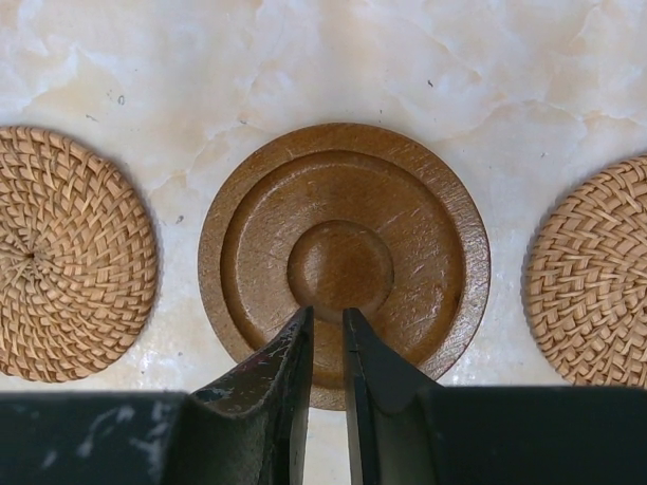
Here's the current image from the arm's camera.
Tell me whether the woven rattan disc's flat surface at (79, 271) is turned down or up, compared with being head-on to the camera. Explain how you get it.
Normal (right, down, forward): [-0.11, 0.14, -0.98]
Result: down
